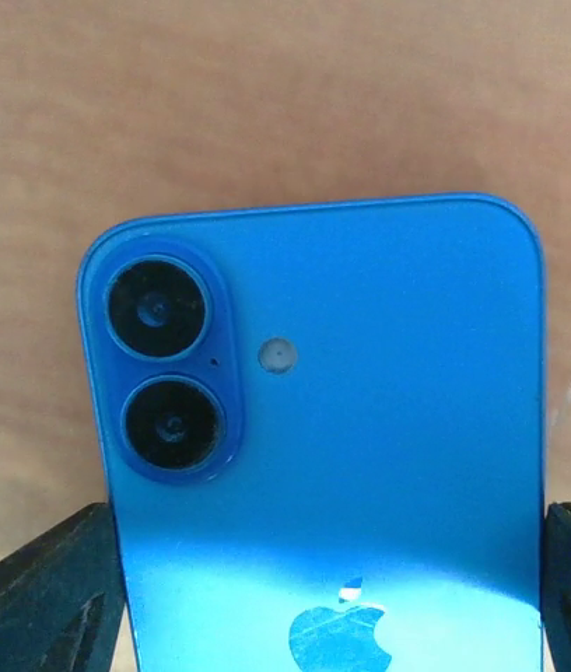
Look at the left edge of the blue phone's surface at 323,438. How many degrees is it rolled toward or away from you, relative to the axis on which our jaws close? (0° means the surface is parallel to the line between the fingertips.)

3° toward

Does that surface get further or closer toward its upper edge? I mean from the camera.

Closer

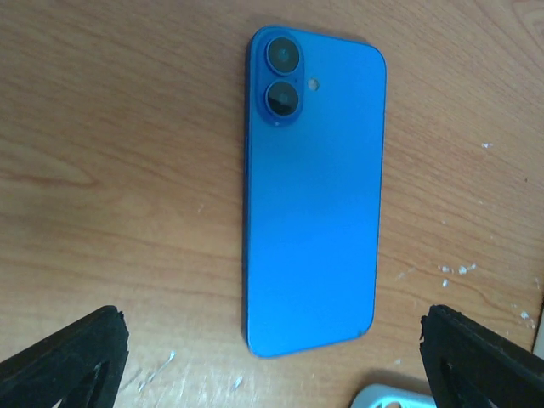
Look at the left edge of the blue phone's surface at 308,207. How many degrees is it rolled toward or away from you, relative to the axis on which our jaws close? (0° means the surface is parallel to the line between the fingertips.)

24° toward

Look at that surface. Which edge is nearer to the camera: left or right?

Left

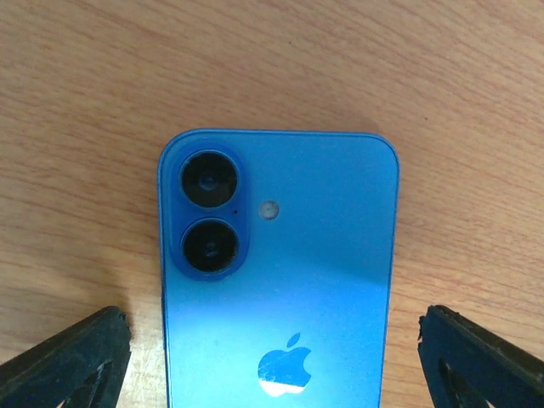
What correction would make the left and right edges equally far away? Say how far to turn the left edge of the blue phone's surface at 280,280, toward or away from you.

Turn it 17° away from me

